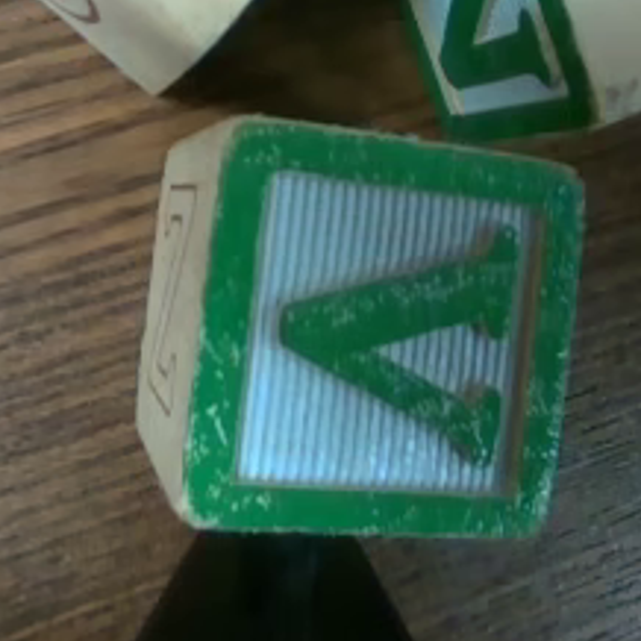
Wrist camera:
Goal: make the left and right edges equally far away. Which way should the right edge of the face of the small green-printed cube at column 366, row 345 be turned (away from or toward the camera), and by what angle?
Turn it toward the camera by 19 degrees.
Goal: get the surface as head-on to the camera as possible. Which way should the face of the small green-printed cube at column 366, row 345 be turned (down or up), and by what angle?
Turn it up by 9 degrees.
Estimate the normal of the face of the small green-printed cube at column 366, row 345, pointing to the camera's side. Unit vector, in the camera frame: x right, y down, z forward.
[0.28, 0.12, -0.95]
